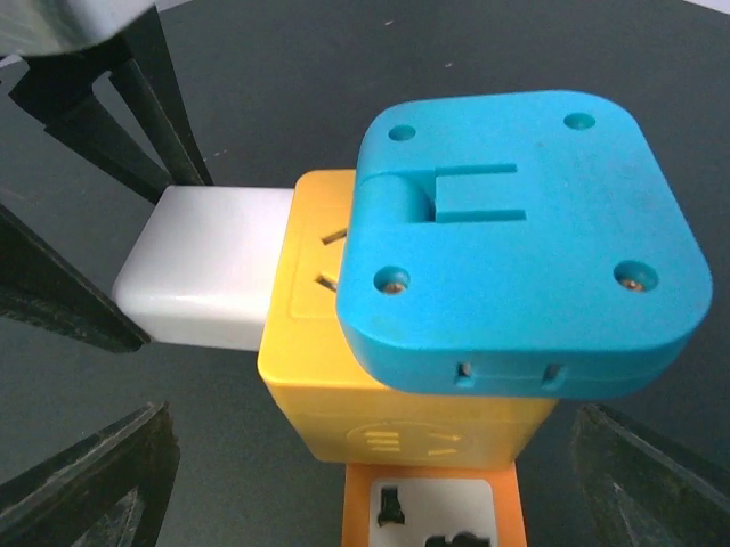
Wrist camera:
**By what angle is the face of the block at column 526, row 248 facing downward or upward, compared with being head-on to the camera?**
Up by 40°

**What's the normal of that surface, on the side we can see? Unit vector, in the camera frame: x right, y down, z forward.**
x=-0.15, y=-0.60, z=-0.78

